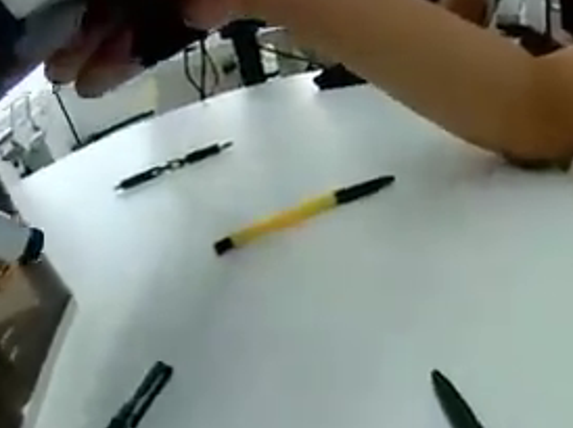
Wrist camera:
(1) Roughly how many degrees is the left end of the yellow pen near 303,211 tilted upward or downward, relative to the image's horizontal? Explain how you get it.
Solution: Ends: left 215,250; right 394,178
Result: 22 deg downward
